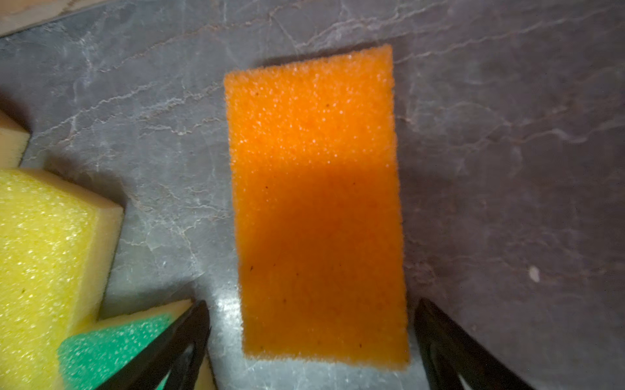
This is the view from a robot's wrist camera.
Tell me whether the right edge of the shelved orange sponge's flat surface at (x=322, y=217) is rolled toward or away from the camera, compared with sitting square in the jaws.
toward
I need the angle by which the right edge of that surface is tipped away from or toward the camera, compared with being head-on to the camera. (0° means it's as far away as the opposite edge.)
toward by 7°
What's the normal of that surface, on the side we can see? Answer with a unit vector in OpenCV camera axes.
(-0.17, 0.04, -0.99)
